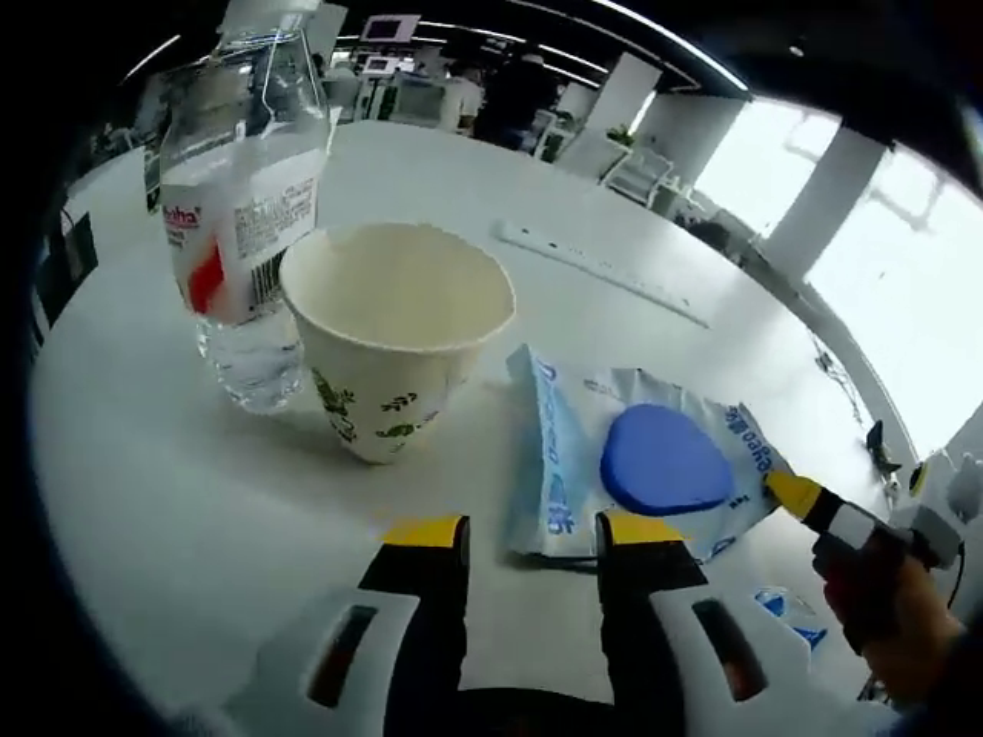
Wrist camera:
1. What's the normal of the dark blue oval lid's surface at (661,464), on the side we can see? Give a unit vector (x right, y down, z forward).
x=0.26, y=-0.65, z=-0.72
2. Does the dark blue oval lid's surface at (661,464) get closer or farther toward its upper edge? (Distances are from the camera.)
Farther
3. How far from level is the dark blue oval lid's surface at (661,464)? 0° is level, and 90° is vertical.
1°
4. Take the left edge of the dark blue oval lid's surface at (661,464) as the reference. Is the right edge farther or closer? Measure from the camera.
Farther
